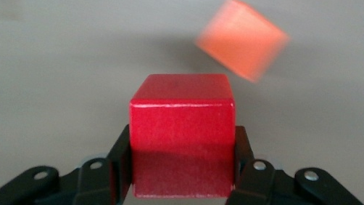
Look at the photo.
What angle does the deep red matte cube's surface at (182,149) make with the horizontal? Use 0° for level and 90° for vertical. 1°
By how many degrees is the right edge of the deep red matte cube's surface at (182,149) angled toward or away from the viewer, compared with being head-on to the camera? toward by 4°
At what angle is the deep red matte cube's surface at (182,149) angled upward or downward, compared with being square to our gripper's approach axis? down by 1°
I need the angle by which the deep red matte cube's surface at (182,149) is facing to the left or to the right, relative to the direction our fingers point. 0°
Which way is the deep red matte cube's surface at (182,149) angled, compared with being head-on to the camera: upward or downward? down
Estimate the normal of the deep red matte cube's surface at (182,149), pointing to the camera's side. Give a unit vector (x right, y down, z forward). x=-0.06, y=0.34, z=-0.94
